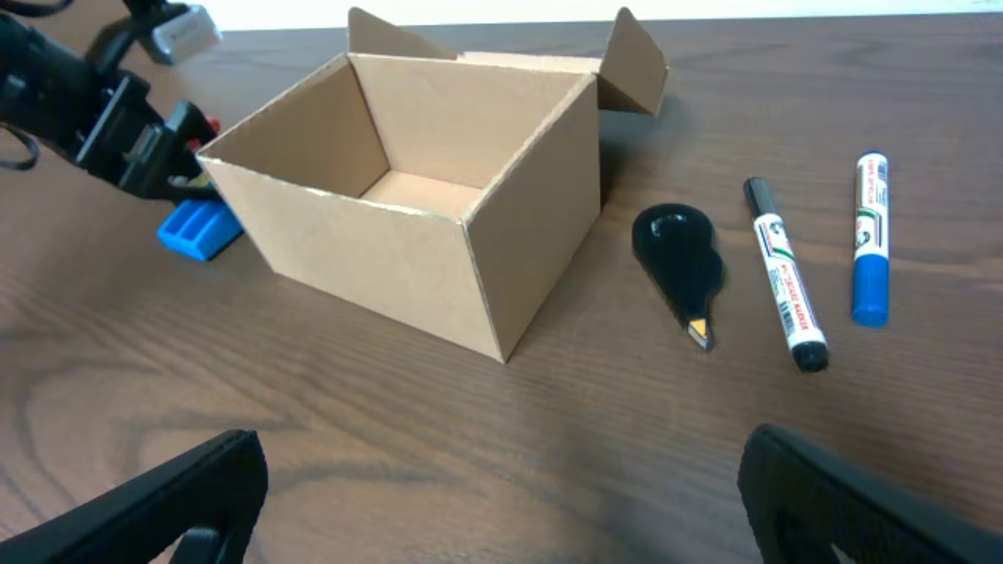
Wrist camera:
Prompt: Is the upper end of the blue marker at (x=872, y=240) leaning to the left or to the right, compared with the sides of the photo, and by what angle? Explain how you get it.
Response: Ends: upper (x=871, y=152); lower (x=872, y=326)
Result: 0°

